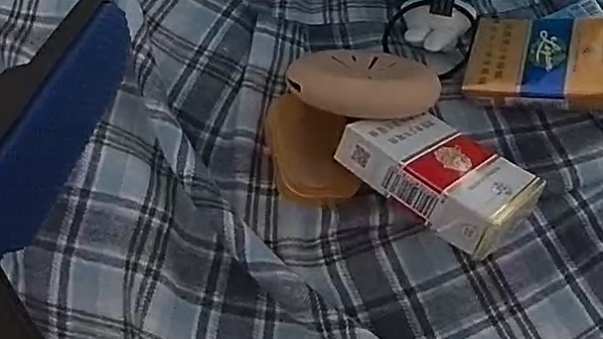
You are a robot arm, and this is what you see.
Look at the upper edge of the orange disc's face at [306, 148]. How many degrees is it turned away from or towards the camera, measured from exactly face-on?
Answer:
28° away.
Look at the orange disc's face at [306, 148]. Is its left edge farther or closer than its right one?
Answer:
Closer.
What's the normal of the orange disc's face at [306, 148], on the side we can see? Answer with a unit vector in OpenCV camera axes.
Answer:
[0.17, -0.42, -0.89]
